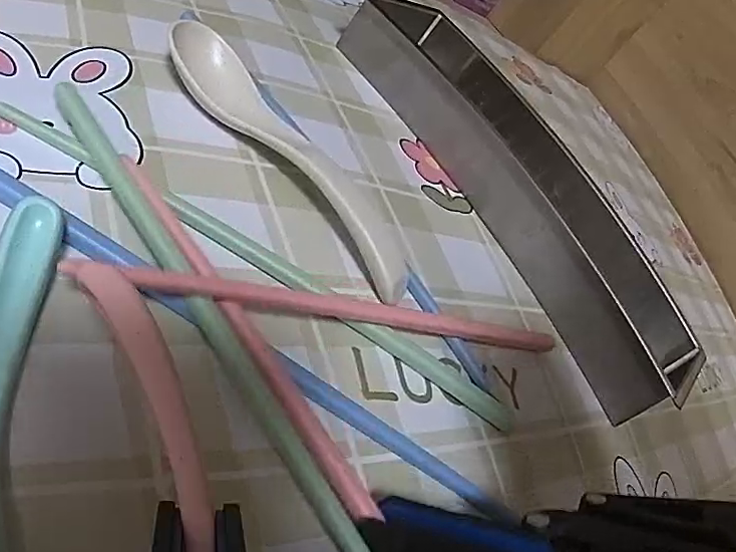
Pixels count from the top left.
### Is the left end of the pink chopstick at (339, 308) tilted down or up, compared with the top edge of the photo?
Up.

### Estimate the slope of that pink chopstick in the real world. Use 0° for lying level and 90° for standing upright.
0 degrees.

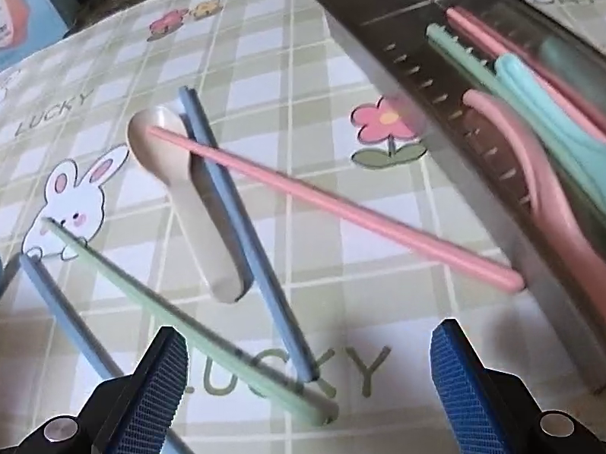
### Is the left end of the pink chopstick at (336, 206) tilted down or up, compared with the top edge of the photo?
Up.

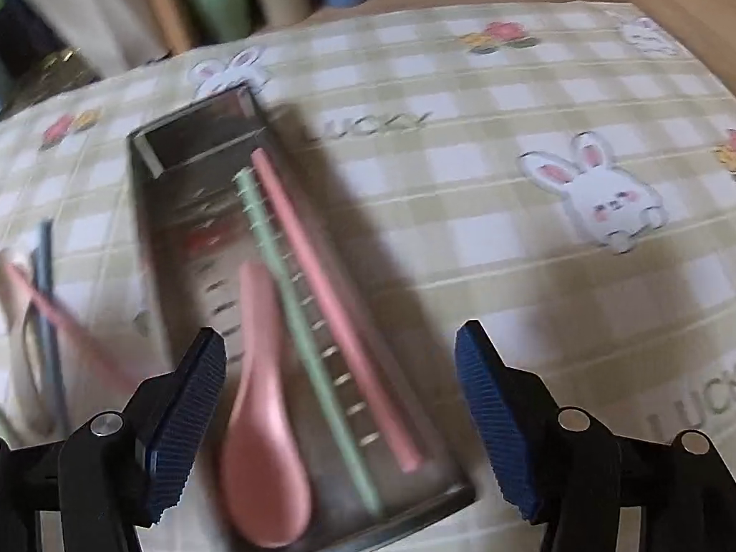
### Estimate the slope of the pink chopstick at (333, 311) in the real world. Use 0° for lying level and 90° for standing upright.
0 degrees.

